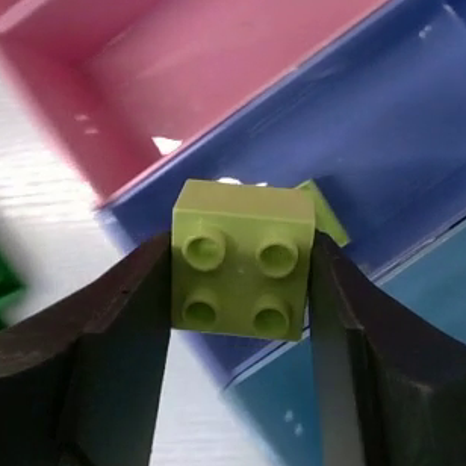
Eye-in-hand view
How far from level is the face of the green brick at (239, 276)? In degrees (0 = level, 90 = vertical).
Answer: 16 deg
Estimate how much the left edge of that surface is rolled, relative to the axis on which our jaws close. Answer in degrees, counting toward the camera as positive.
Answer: -4
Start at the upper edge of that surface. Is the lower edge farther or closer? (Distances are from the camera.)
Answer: farther
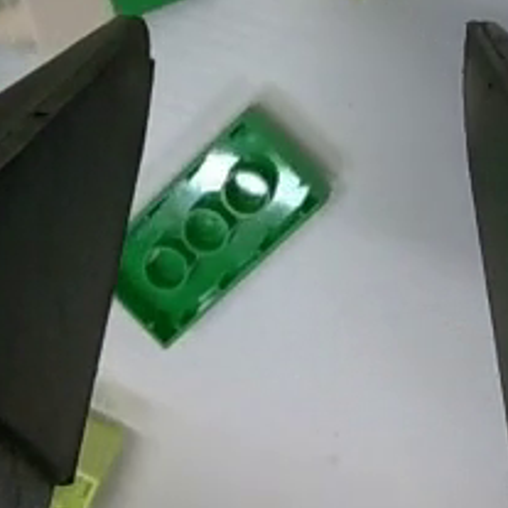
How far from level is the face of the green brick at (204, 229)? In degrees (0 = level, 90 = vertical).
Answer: 4 deg
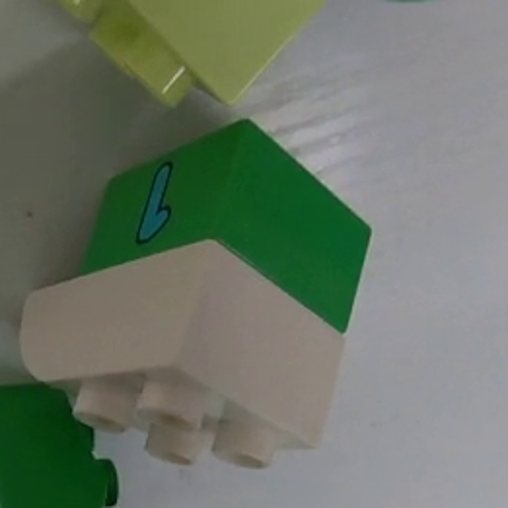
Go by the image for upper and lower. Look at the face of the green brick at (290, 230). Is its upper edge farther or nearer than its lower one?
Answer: farther
